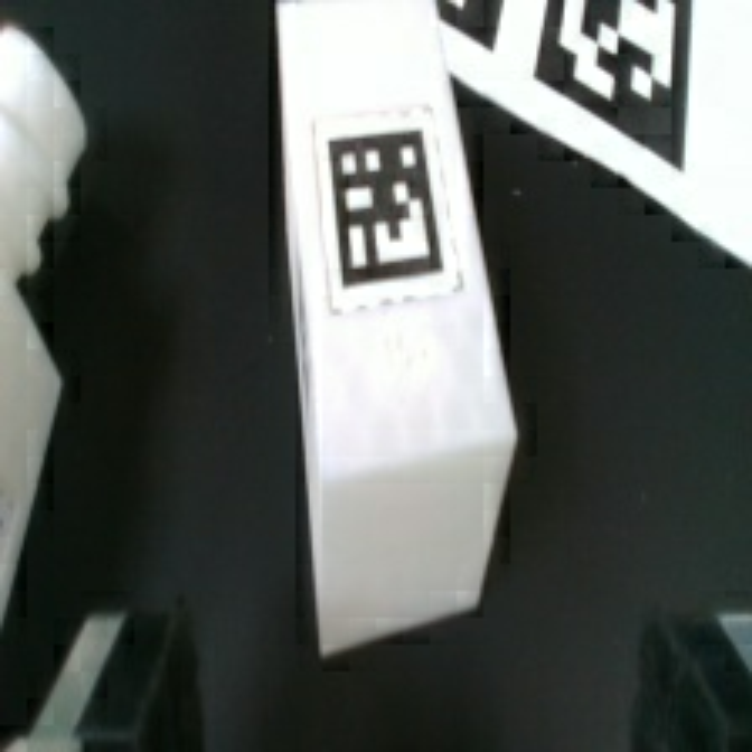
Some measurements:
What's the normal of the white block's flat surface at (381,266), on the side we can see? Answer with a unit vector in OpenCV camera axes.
[0.10, -0.46, -0.88]

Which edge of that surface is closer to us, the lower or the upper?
Lower

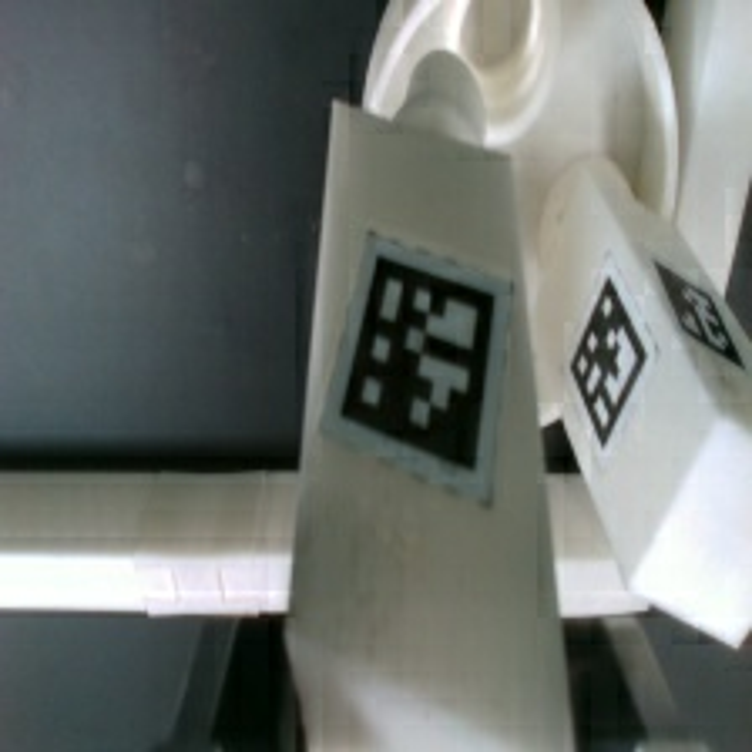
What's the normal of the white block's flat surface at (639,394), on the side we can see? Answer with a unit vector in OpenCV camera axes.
[-0.93, -0.15, -0.33]

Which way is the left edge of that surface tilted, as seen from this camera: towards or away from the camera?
Away

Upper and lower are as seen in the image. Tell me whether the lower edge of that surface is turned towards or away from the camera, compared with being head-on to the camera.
Towards

